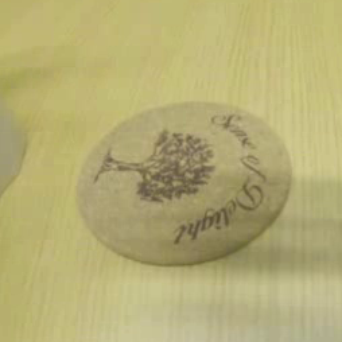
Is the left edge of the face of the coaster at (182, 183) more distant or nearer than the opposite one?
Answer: More distant
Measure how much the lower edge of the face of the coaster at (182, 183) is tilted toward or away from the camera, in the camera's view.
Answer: 36 degrees toward
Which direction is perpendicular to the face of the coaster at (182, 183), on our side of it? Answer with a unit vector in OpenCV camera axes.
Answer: x=-0.14, y=-0.61, z=-0.78
